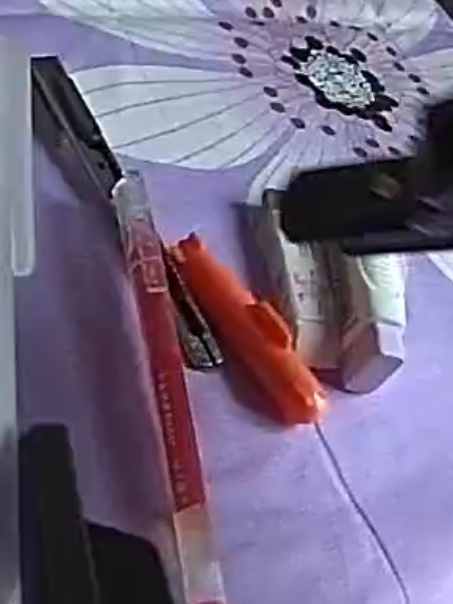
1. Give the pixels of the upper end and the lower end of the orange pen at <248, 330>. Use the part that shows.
<180, 240> and <314, 420>
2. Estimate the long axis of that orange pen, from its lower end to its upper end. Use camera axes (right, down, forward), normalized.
[-0.57, -0.75, 0.34]
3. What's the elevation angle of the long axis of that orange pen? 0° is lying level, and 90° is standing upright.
1°
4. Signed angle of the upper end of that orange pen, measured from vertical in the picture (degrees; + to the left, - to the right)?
37
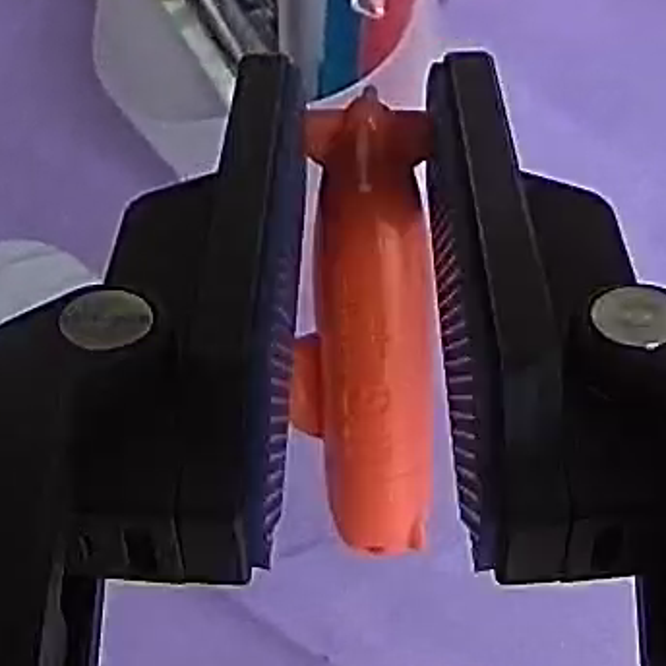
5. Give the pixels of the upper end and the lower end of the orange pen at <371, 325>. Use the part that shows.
<357, 94> and <387, 554>
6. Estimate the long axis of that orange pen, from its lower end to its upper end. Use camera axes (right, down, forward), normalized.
[-0.06, -0.96, -0.29]
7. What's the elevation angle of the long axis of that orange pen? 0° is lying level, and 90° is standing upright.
36°
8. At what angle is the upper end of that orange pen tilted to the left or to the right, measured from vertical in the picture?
To the left by 4°
